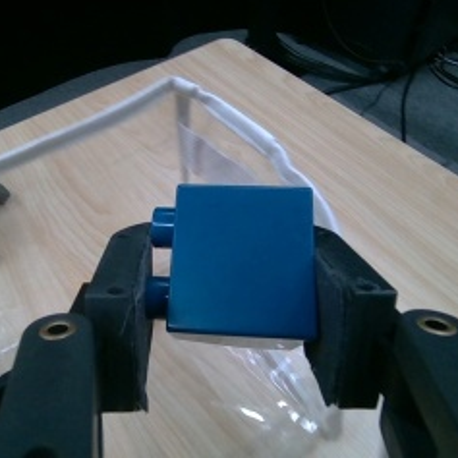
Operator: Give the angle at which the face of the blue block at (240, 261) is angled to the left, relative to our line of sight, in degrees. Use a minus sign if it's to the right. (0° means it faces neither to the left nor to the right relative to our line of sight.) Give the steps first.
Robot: Normal (right, down, forward): [0.04, -0.34, -0.94]
Result: -4
